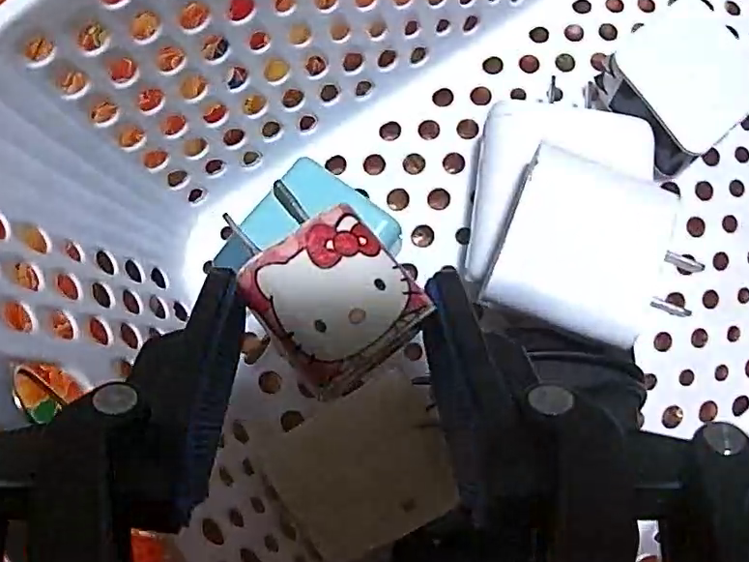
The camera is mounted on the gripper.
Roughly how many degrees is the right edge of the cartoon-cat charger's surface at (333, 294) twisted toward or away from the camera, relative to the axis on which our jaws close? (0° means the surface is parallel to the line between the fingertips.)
0°
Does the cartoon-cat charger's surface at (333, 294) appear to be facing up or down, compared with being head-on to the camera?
Up
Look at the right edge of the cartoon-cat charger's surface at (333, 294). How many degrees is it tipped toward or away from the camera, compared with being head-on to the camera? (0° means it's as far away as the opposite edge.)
1° away
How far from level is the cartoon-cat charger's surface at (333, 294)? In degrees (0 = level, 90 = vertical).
13°
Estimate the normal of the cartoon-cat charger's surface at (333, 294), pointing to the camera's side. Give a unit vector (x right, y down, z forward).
x=0.08, y=-0.28, z=-0.96
